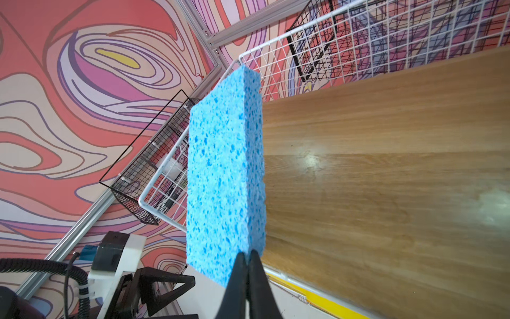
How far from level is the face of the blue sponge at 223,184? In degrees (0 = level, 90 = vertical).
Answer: 32°.
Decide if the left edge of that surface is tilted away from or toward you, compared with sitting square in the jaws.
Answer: Away.
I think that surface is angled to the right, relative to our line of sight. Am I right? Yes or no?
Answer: No.
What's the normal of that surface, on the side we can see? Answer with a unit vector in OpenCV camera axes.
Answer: x=-0.68, y=-0.10, z=-0.73
